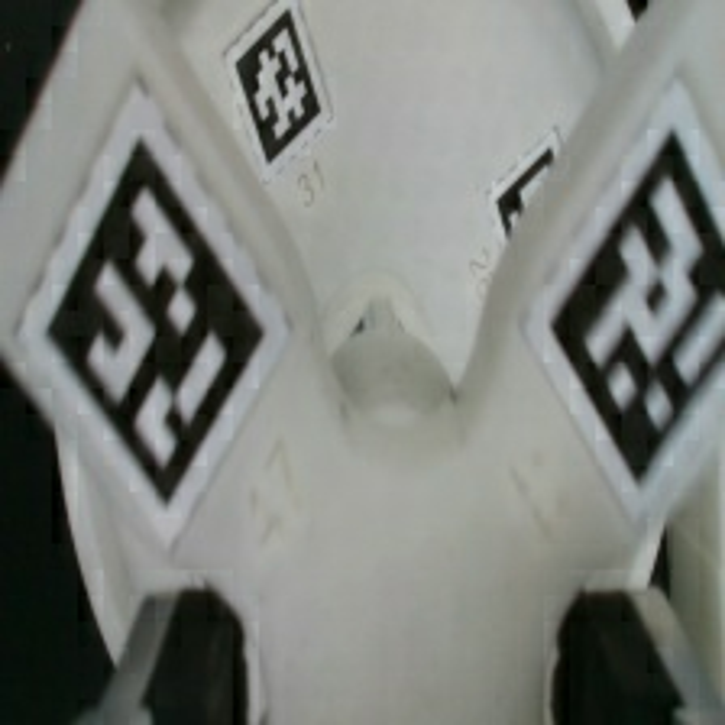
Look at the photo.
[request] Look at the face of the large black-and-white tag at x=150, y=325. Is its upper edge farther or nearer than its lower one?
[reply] nearer
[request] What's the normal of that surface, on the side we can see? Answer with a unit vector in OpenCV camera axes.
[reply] [0.01, 0.24, -0.97]
